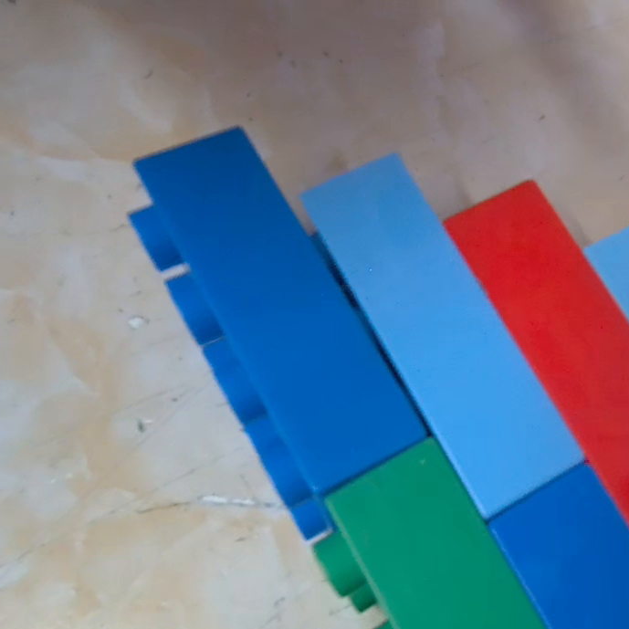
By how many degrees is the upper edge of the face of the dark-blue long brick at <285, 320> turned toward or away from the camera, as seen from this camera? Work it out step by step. Normal (right, down, forward): [-0.18, -0.55, -0.82]
Result: 34° away from the camera.
